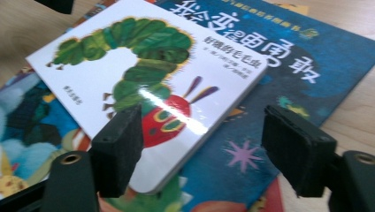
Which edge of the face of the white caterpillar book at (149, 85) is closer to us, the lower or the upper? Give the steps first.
Normal (right, down, forward): (-0.15, -0.51, -0.85)
Result: lower
